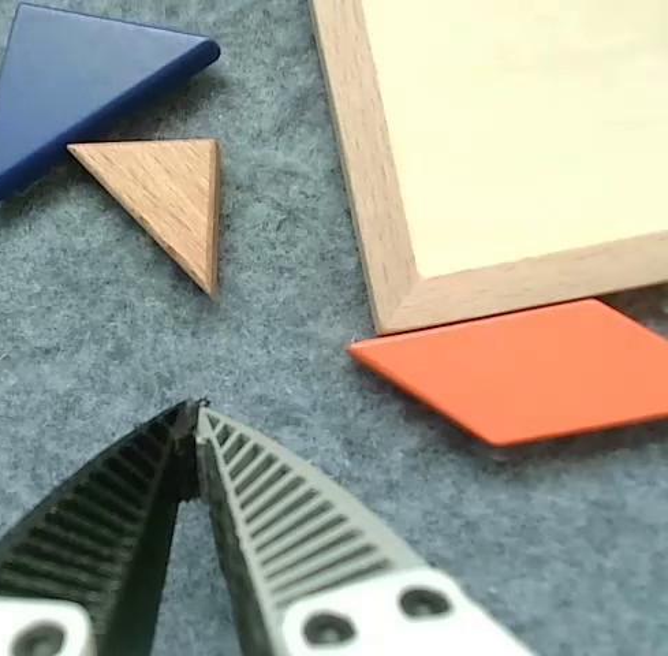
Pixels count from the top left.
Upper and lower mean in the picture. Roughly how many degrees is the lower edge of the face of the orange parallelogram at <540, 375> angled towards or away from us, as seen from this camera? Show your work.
Normal (right, down, forward): [0.01, -0.10, -1.00]
Result: towards by 2°

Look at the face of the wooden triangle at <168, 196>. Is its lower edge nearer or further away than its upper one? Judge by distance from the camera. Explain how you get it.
Normal (right, down, forward): [0.03, -0.11, -0.99]
Result: nearer

